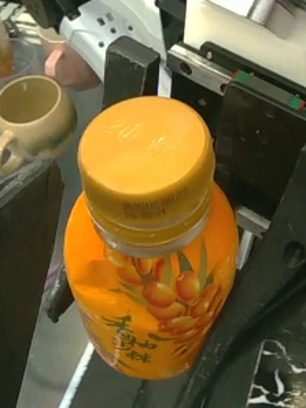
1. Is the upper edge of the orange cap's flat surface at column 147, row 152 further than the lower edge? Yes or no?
yes
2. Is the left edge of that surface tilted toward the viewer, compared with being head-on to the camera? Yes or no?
no
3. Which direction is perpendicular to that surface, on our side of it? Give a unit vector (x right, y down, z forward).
[-0.13, -0.51, -0.85]
